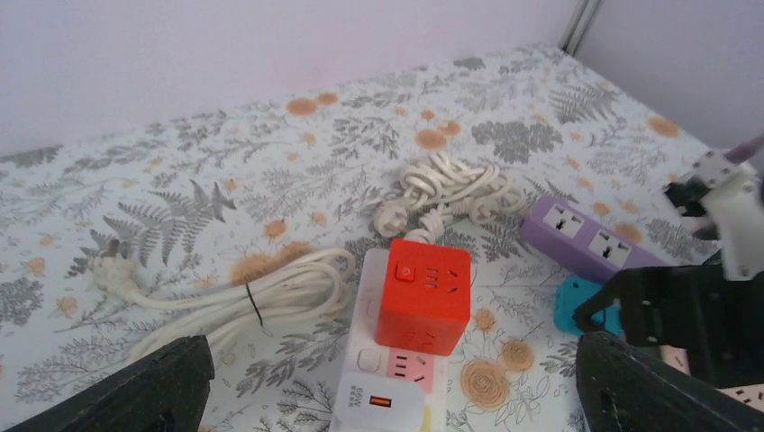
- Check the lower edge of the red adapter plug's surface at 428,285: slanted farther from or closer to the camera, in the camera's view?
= Closer to the camera
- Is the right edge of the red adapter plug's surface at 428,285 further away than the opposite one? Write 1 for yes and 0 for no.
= 1
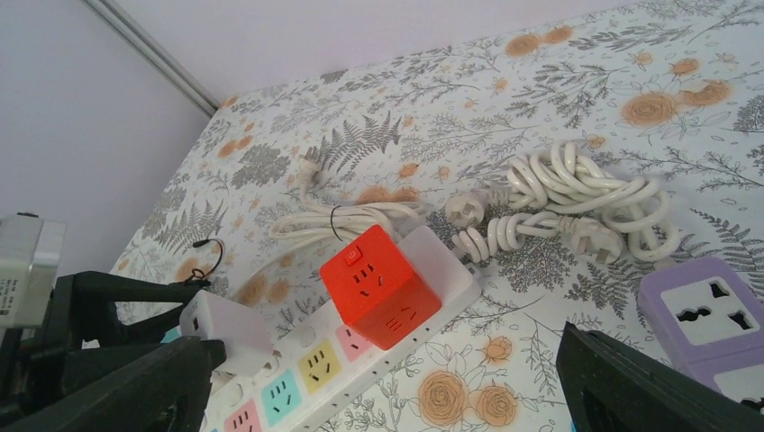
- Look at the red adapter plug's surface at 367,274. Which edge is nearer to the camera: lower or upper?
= The lower edge
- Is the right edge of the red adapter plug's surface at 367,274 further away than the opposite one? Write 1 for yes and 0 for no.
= 0
